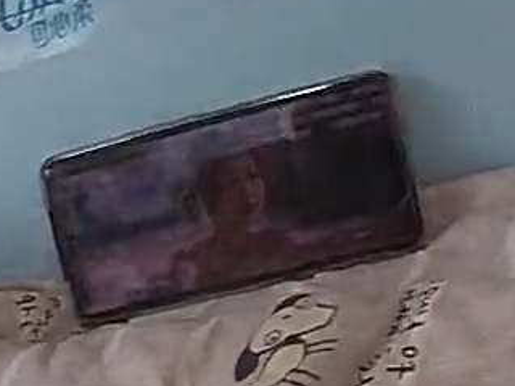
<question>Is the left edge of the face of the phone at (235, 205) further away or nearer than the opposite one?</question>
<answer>further away</answer>
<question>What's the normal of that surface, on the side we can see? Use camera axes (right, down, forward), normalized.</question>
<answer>[-0.27, 0.05, -0.96]</answer>
